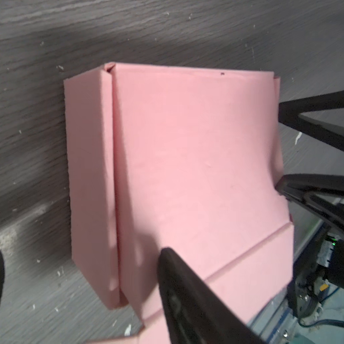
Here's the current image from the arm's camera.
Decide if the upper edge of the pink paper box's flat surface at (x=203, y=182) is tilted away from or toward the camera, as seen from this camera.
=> Toward the camera
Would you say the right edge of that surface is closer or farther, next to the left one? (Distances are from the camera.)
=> Farther
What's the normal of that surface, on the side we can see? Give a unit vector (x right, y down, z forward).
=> x=0.78, y=0.09, z=-0.63
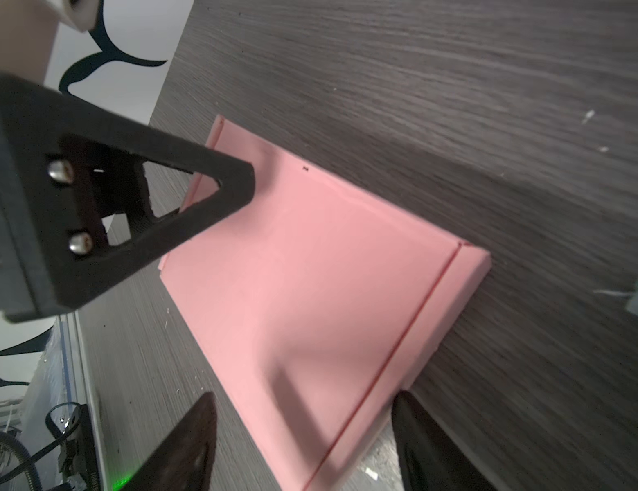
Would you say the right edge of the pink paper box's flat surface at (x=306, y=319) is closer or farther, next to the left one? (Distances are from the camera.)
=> Closer
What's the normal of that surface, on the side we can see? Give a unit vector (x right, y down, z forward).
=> x=-0.53, y=-0.15, z=-0.83
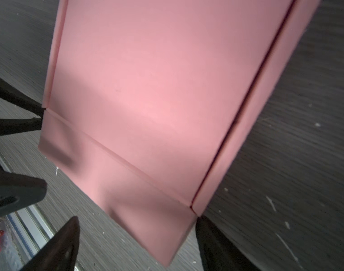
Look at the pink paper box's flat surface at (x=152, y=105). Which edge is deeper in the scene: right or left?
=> The left edge
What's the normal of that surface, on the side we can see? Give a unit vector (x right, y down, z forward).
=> x=-0.28, y=0.04, z=-0.96
